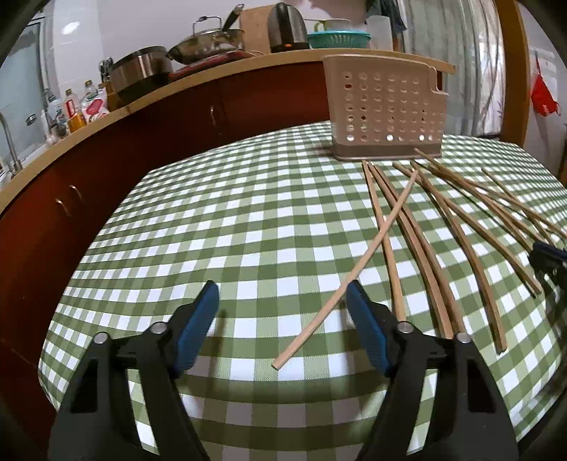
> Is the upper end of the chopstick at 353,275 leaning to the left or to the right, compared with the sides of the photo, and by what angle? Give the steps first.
Ends: upper 417,171; lower 274,367
Result: to the right by 36°
